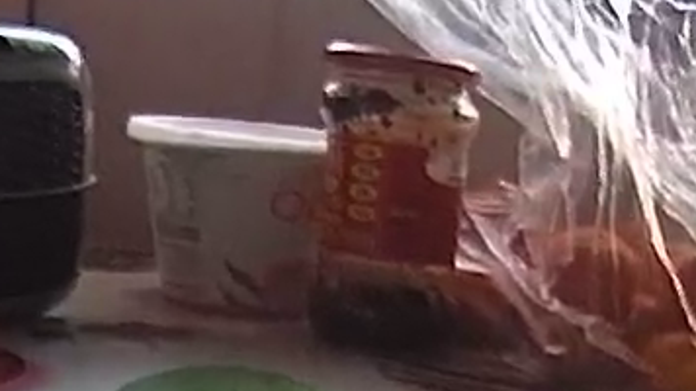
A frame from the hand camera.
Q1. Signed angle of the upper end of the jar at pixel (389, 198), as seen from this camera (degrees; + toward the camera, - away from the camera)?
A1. 7

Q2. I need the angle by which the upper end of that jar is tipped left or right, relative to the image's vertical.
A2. Right by 5°.

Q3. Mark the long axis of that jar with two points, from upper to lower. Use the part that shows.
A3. (399, 50) and (376, 347)

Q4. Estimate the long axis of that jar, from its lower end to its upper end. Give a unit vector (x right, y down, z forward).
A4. x=0.10, y=-0.99, z=-0.12

